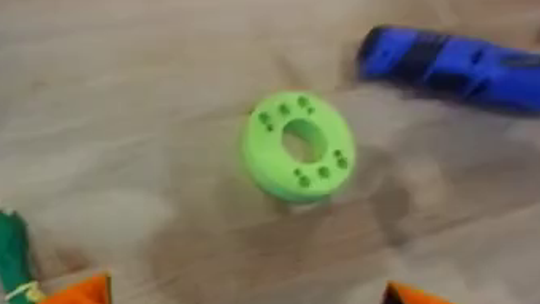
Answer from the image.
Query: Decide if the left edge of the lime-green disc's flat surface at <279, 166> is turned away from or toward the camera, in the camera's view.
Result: toward the camera
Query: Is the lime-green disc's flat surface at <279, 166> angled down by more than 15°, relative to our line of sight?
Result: no
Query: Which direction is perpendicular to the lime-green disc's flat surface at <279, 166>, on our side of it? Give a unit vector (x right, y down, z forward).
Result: x=0.41, y=-0.45, z=-0.79
